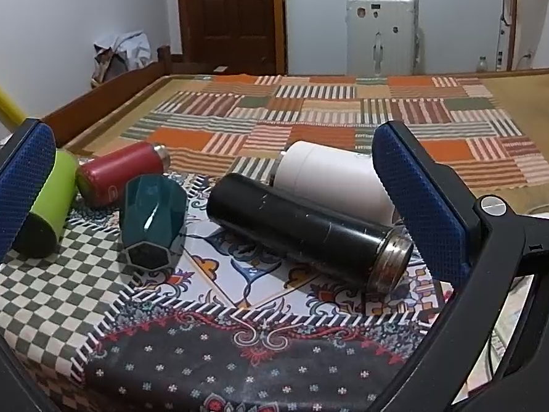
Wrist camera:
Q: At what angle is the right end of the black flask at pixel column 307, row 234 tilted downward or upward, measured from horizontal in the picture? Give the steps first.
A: Ends: right column 405, row 269; left column 211, row 191
Result: 22° downward
